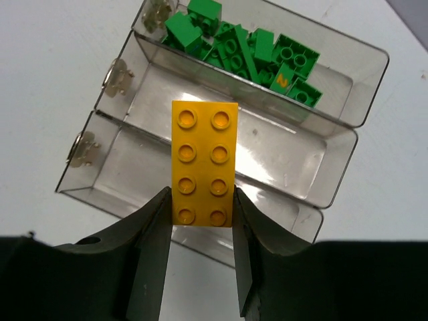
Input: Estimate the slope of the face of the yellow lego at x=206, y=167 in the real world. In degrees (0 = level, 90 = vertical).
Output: 14°.
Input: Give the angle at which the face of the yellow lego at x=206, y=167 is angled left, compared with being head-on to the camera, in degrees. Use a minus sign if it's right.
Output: 1
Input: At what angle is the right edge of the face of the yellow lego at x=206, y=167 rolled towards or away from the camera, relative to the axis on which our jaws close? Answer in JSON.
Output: {"direction": "none", "degrees": 0}
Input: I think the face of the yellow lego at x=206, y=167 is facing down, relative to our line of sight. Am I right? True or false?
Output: True.
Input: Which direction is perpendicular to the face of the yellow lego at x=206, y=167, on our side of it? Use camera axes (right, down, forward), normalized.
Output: (0.00, 0.18, -0.98)
